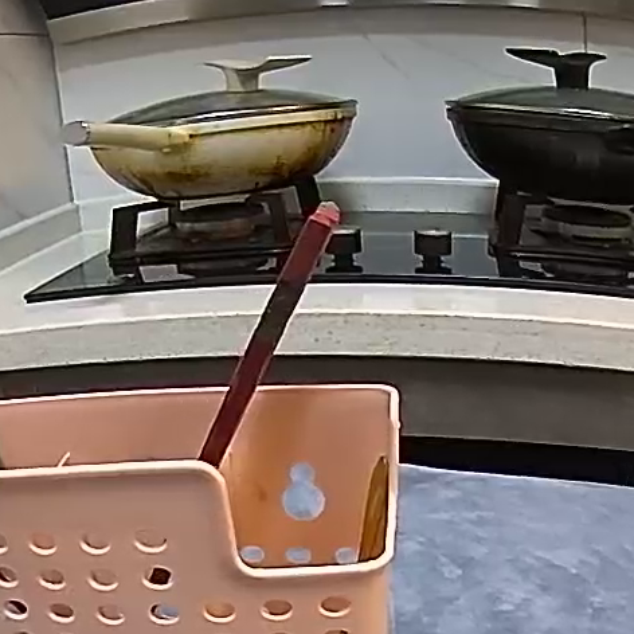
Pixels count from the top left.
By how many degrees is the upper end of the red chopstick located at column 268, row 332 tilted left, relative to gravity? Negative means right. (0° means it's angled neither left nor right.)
-26
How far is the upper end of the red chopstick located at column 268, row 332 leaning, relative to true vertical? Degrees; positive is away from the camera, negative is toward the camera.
-4
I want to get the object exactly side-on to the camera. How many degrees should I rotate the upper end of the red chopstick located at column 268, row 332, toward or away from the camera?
Turn it 19 deg away from the camera.
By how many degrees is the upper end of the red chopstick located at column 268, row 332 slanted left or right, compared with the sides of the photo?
25 deg right.
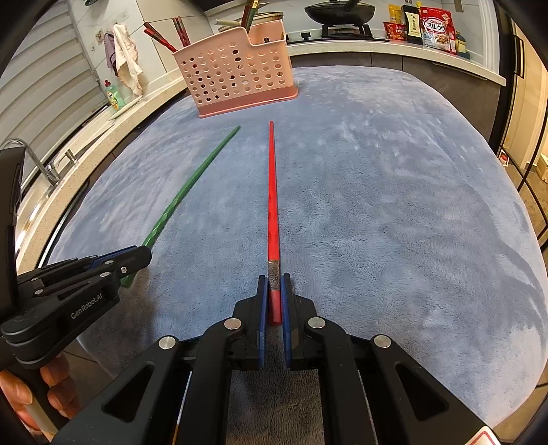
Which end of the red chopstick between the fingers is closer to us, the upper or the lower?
Lower.
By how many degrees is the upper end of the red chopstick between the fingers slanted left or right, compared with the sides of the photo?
1 deg left.
